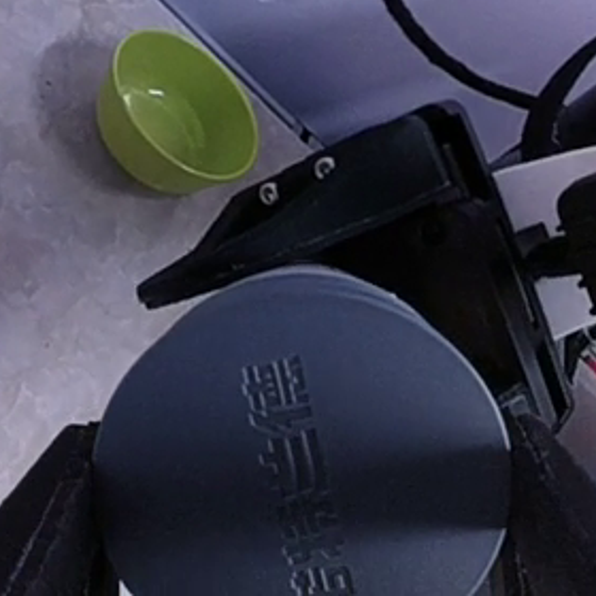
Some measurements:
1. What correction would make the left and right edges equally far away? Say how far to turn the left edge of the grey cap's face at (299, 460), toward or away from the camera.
Turn it toward the camera by 1°.
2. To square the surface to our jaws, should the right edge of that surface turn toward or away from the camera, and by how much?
Turn it away from the camera by 1°.
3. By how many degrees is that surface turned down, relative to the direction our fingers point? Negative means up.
-42
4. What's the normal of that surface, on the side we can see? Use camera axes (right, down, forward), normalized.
x=-0.02, y=0.00, z=-1.00
